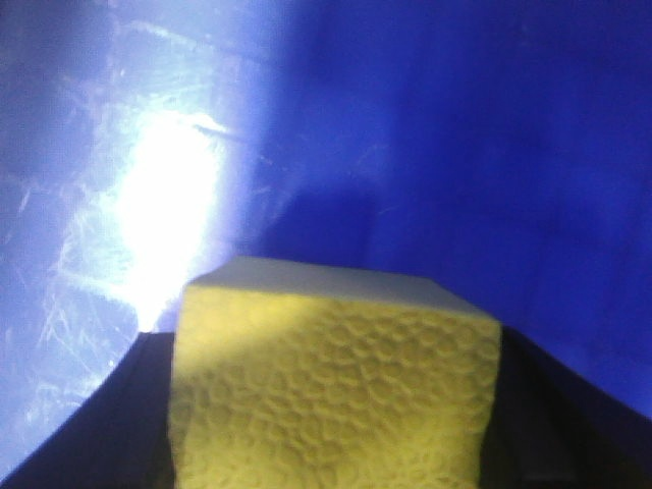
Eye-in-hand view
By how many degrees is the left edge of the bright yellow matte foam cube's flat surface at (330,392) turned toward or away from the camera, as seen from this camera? 7 degrees toward the camera
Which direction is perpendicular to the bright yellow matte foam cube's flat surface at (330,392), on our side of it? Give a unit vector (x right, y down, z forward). (0.11, -0.01, -0.99)
